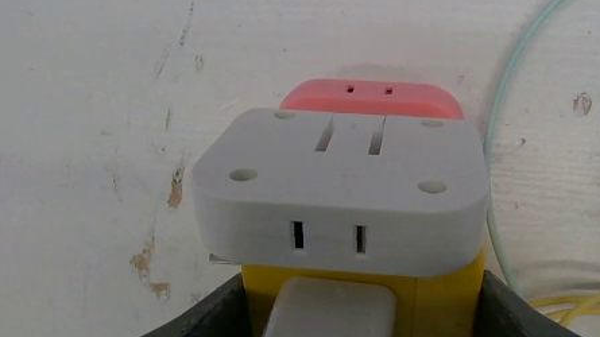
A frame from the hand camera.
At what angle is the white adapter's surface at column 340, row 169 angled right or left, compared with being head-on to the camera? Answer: Left by 1 degree.
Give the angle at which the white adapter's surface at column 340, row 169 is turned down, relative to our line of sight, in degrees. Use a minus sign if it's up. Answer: -61
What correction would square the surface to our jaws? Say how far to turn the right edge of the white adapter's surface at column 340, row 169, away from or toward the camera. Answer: Turn it toward the camera by 2 degrees.
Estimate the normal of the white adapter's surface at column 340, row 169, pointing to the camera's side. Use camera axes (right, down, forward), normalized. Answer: (-0.05, -0.88, -0.48)
